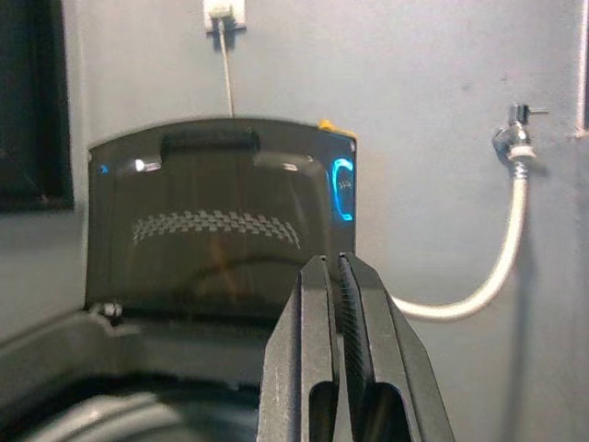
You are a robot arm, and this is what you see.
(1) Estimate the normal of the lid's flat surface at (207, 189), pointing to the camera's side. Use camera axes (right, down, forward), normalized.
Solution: (-0.18, 0.16, -0.97)
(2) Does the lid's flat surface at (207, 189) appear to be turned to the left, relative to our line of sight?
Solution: yes
